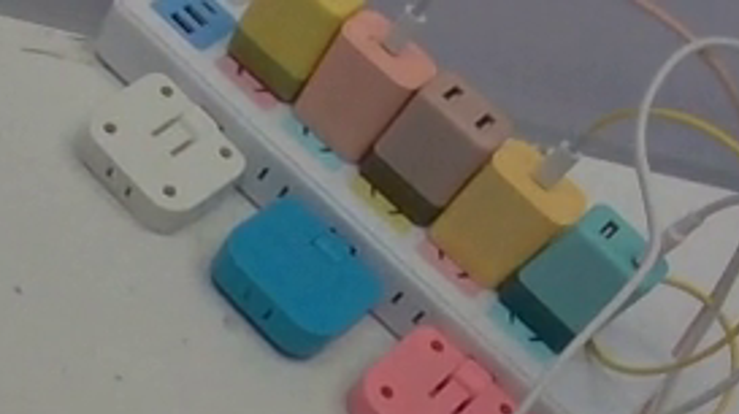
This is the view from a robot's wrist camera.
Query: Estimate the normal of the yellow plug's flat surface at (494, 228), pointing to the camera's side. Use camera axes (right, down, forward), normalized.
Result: [-0.42, 0.32, -0.85]
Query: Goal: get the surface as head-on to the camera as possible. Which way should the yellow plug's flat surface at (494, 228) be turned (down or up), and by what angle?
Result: Turn it 21° up
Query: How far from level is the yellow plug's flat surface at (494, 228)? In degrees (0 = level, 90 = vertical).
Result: 86°
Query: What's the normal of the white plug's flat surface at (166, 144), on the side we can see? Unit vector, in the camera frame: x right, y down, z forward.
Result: [0.42, -0.59, -0.69]
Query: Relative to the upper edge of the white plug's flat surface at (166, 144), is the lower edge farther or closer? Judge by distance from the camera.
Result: Closer
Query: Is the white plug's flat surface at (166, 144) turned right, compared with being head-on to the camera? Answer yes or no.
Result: Yes
